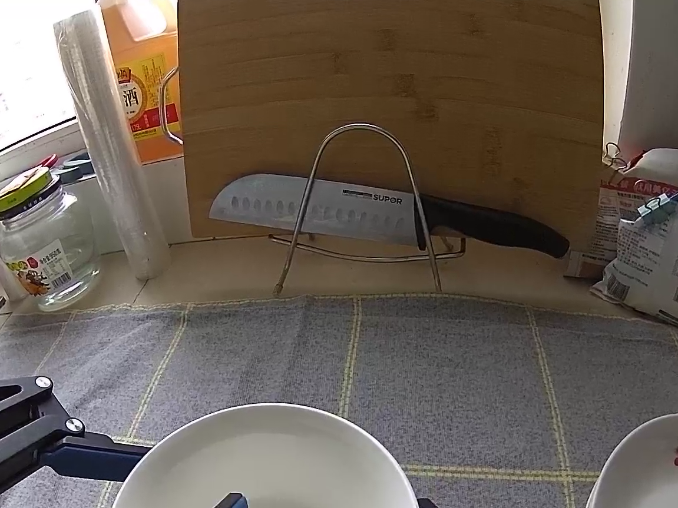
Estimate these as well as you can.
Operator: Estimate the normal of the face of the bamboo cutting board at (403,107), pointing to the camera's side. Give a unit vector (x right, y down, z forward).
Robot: [-0.13, 0.22, -0.97]
